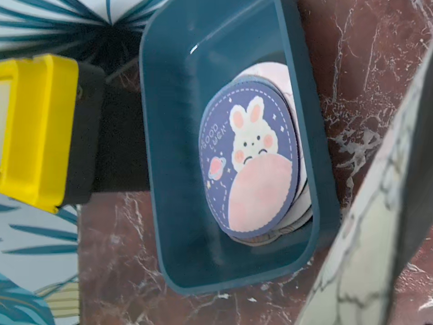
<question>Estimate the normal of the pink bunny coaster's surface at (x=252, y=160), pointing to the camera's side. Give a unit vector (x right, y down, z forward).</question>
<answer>[-0.79, -0.03, -0.61]</answer>
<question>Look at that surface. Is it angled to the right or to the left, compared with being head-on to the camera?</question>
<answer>to the left</answer>
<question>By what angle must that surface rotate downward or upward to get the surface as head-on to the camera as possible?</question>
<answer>turn it downward by 3 deg</answer>
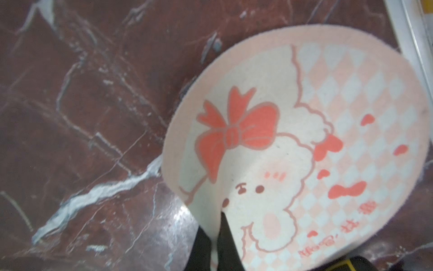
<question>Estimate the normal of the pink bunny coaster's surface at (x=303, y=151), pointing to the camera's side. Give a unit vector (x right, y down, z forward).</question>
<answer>[0.07, 0.37, -0.93]</answer>
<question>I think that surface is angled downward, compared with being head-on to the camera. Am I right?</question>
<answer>yes</answer>
